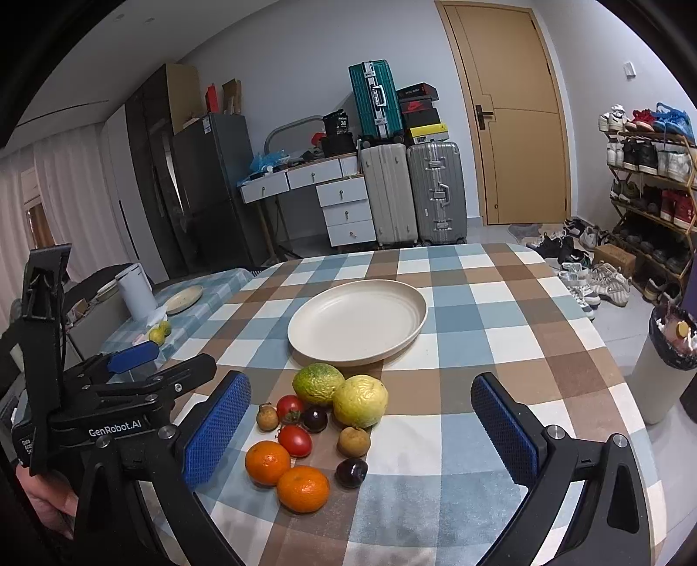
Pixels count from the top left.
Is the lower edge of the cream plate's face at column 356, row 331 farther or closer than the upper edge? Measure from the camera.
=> Closer
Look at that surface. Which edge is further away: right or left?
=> Left
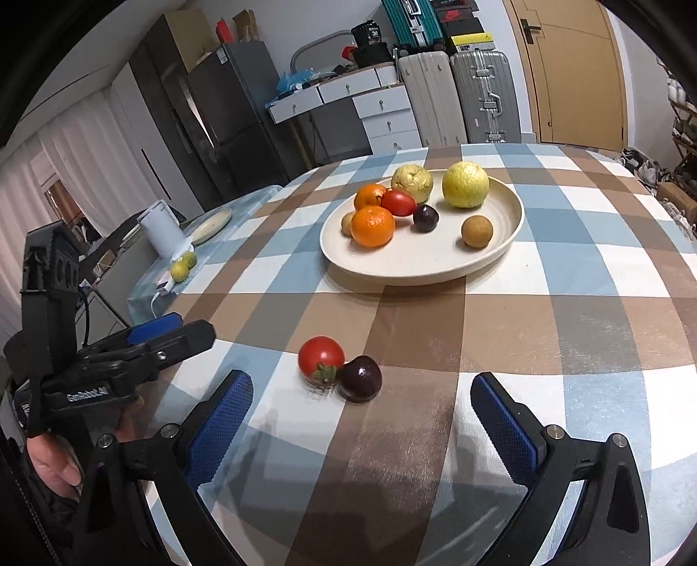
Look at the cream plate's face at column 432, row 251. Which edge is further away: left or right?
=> Left
